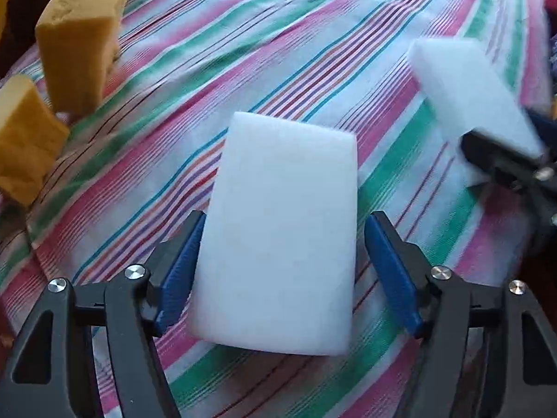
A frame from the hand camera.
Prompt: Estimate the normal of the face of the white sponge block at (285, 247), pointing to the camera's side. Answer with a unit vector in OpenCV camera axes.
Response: (0.11, -0.32, -0.94)

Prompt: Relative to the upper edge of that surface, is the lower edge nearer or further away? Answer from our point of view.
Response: Nearer.

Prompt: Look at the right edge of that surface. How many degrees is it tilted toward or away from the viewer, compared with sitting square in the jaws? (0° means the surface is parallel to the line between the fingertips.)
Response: Away by 7 degrees.

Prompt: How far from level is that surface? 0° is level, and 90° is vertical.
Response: 11 degrees.

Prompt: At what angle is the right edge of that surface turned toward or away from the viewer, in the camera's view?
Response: Away by 8 degrees.

